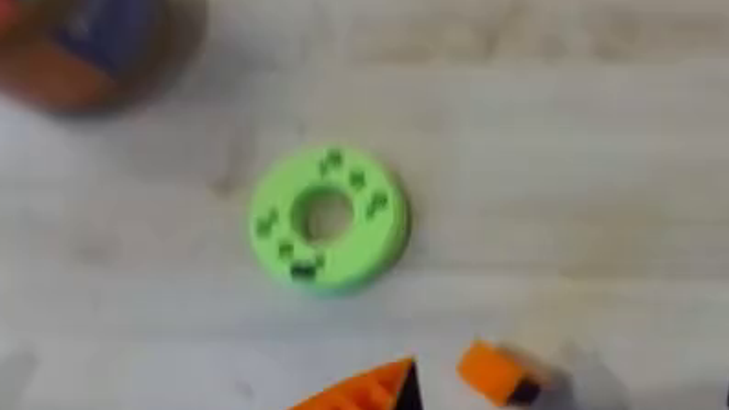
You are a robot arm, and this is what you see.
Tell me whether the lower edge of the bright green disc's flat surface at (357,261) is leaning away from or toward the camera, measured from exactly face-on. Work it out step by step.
Normal (right, down, forward): [-0.35, -0.32, -0.88]
Result: toward the camera
